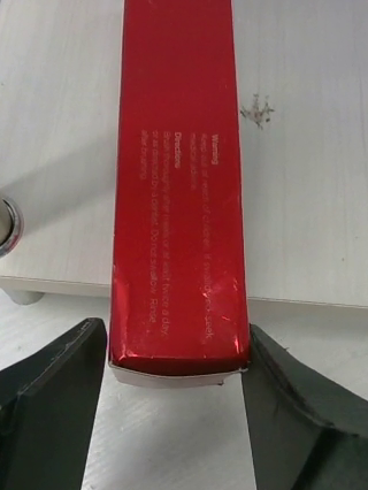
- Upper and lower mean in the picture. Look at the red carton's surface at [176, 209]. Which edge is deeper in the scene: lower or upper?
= Upper.
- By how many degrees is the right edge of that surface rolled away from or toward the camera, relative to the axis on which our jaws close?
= 4° away.
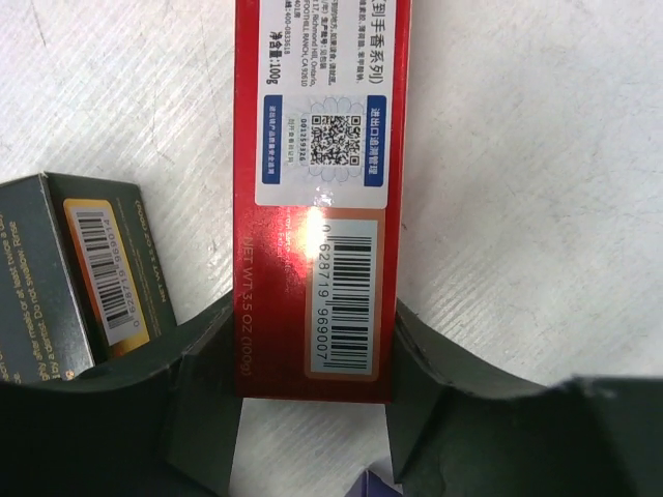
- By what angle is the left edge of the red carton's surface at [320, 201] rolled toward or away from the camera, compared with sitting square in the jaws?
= 4° away.
